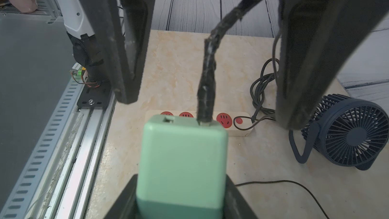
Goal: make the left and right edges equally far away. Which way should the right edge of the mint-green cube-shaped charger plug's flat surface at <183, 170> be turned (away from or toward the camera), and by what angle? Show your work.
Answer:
Normal (right, down, forward): (0.07, 0.10, -0.99)
Result: 0°.
